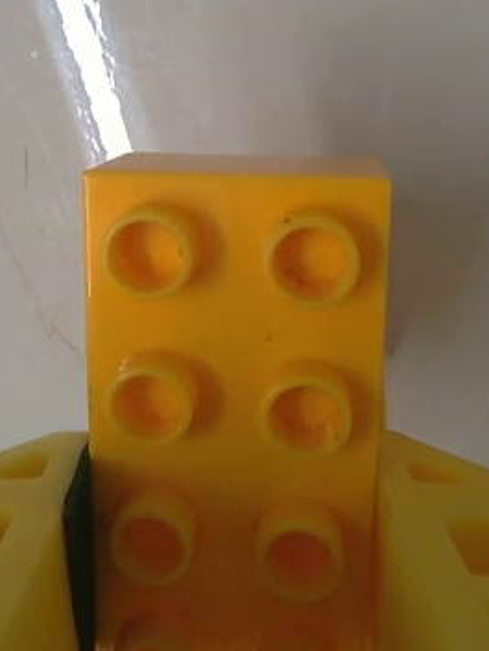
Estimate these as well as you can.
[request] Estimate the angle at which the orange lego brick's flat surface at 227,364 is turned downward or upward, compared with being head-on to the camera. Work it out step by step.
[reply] Normal (right, down, forward): (-0.01, 0.25, -0.97)
Result: 18 degrees down
